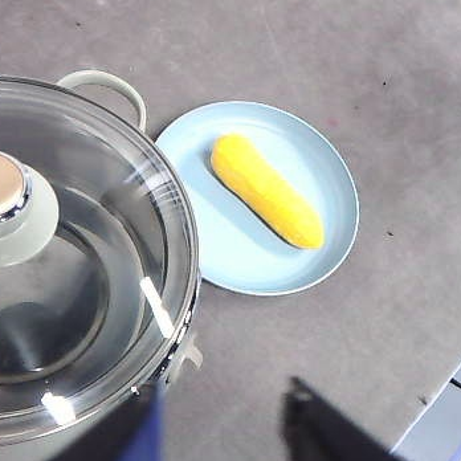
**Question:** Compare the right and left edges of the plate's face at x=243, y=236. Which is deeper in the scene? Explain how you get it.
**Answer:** Normal (right, down, forward): [0.20, -0.42, -0.89]
Result: The right edge.

